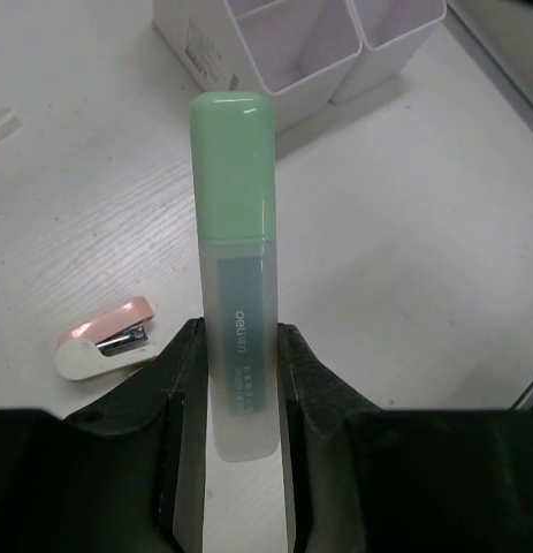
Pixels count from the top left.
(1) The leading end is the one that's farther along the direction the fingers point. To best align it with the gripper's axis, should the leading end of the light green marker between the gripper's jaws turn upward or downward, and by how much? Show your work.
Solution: Ends: upper (224, 92); lower (252, 461)
Axis, lower to upper (right, down, forward): [-0.06, -0.96, -0.26]
Fingers: [0.00, -0.77, 0.64]
Result: turn it 55 degrees downward
